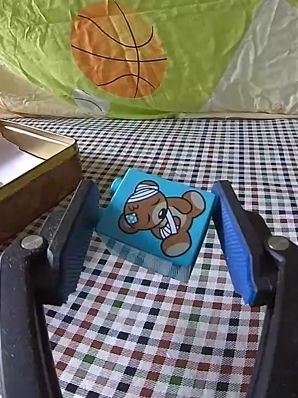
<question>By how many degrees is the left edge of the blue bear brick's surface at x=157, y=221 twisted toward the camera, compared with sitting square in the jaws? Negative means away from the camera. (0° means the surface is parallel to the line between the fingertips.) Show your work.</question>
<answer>Normal (right, down, forward): x=-0.09, y=-0.46, z=-0.88
Line between the fingertips: x=1.00, y=0.00, z=-0.01
Result: -5</answer>
